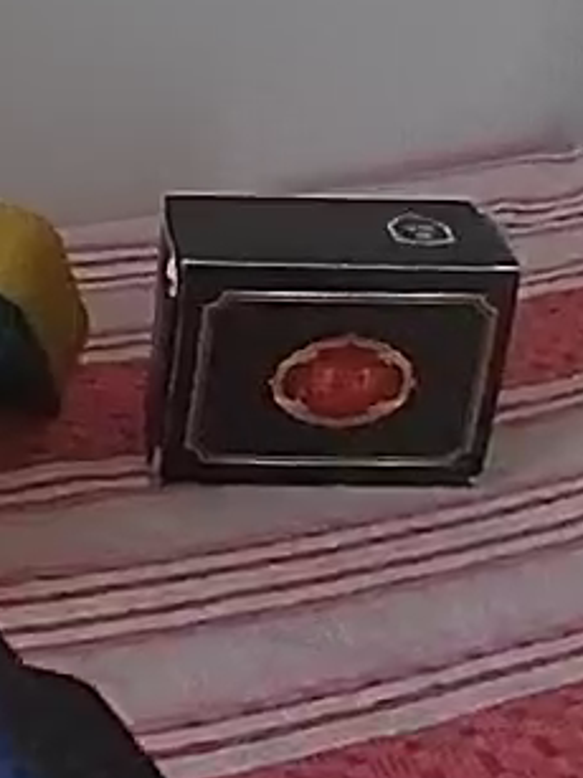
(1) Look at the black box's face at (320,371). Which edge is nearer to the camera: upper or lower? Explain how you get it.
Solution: Normal (right, down, forward): [0.17, 0.42, -0.89]
Result: upper
